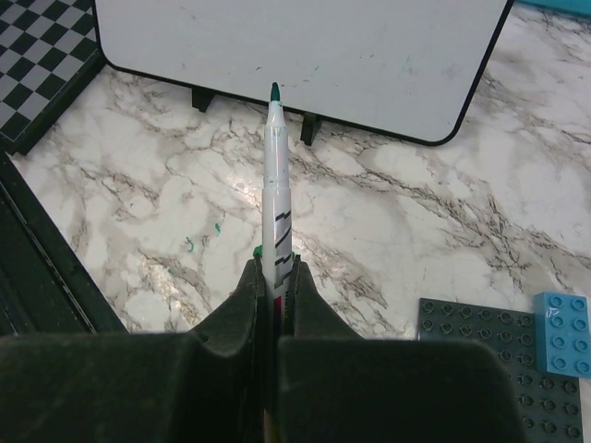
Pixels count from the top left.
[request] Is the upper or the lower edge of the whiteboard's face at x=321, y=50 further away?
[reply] lower
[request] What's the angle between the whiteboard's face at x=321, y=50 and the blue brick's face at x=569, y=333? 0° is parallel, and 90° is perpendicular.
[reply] 58 degrees
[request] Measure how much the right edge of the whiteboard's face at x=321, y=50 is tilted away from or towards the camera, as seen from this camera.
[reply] towards by 13 degrees
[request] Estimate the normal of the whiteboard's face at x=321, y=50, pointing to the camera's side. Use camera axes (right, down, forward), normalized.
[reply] (-0.27, 0.58, -0.76)
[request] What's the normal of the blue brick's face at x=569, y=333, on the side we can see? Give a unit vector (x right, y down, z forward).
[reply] (-0.20, -0.36, -0.91)
